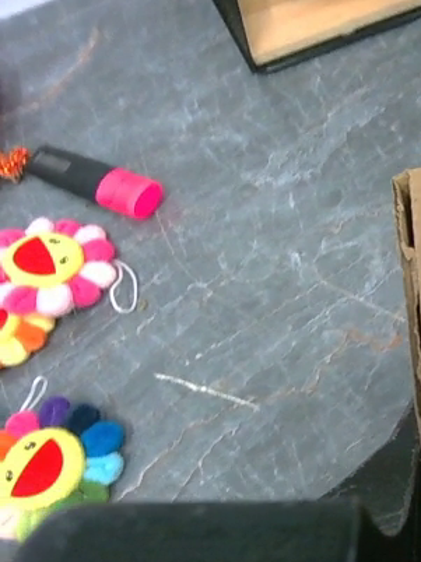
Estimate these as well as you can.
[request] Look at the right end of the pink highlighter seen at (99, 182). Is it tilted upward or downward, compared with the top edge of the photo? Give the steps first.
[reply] Ends: right (160, 204); left (28, 157)
Result: downward
